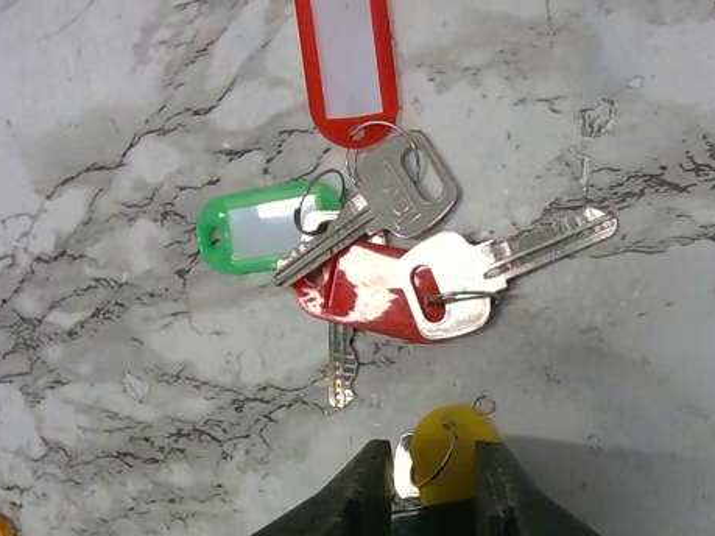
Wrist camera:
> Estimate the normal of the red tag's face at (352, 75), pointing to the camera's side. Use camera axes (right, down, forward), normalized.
[-0.27, -0.08, -0.96]
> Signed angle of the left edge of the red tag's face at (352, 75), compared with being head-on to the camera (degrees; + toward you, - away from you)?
-16
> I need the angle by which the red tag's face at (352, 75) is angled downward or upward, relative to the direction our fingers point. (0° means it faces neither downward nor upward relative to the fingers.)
Up by 45 deg
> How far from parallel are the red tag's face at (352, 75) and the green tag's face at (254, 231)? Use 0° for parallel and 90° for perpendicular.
16 deg
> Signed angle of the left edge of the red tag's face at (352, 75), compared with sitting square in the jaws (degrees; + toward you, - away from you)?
-7
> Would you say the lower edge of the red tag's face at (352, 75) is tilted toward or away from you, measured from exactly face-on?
Toward
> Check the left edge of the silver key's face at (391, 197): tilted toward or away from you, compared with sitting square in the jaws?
Away
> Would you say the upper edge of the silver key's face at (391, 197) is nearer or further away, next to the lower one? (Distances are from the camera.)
Further away
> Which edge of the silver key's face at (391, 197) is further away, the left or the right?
Left
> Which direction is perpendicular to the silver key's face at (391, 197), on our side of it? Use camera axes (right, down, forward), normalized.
[-0.36, -0.17, -0.92]
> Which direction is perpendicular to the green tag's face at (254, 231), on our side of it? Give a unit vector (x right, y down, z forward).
[-0.53, -0.04, -0.85]
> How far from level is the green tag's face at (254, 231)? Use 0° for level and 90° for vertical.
1 deg
